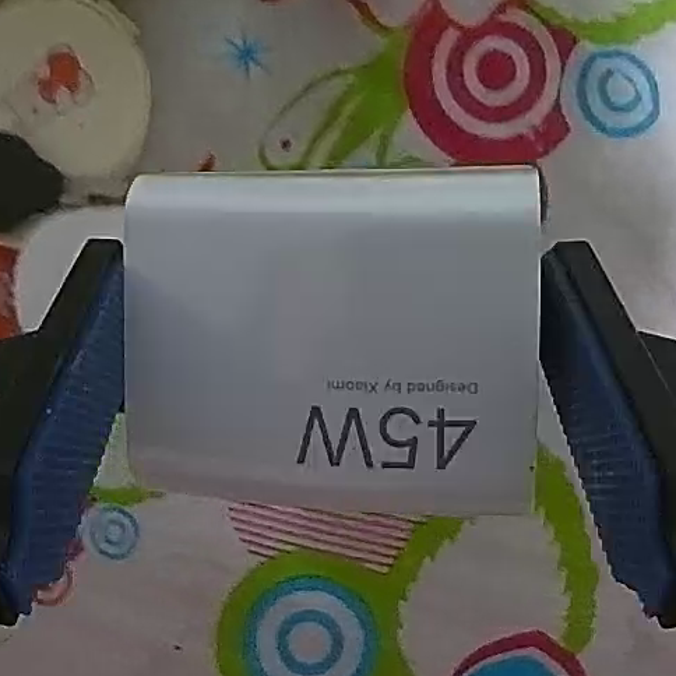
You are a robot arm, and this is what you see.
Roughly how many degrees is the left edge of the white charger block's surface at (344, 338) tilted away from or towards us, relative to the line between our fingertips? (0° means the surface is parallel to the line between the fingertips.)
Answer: Away by 11 degrees.
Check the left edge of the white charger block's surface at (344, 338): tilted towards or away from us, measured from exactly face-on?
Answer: Away.
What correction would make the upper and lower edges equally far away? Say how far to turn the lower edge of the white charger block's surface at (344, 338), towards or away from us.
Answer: Turn it towards us by 7 degrees.
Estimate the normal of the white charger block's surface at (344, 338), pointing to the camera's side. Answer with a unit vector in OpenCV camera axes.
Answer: [-0.19, 0.12, -0.97]
